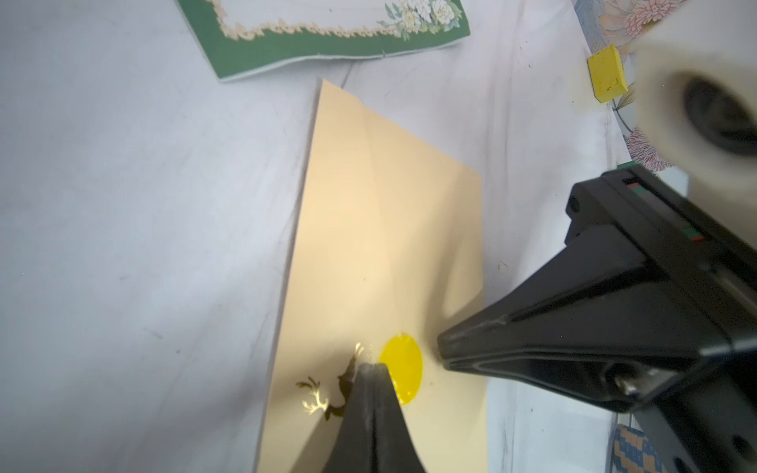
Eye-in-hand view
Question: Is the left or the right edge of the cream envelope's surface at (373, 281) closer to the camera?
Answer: The left edge

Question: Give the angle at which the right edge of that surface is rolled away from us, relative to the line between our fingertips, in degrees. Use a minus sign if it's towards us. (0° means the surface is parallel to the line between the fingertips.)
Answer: 35

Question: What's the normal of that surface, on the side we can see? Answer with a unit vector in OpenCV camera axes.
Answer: x=0.59, y=-0.15, z=-0.80

